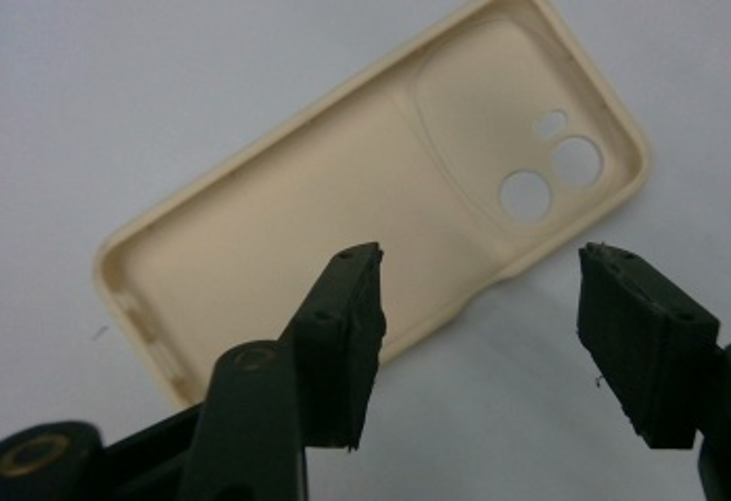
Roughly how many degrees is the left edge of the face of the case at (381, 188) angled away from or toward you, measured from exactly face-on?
7° away
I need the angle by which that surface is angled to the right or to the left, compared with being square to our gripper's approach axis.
0°
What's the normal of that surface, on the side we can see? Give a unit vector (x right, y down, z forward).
(-0.15, -0.05, -0.99)
